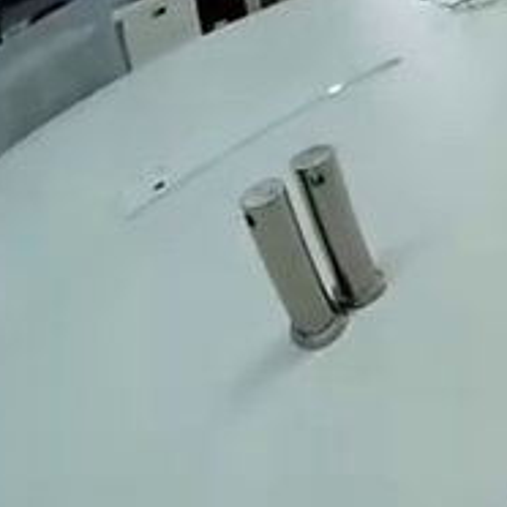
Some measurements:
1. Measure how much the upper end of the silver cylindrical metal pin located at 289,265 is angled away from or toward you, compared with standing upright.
0°.
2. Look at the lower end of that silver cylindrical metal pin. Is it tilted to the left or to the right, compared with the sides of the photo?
To the right.
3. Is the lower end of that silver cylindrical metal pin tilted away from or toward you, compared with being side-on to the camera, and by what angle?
31° away from me.
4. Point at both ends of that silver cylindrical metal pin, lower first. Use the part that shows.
327,343 and 257,184
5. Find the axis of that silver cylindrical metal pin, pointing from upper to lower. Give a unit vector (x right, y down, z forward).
[0.39, 0.79, 0.47]
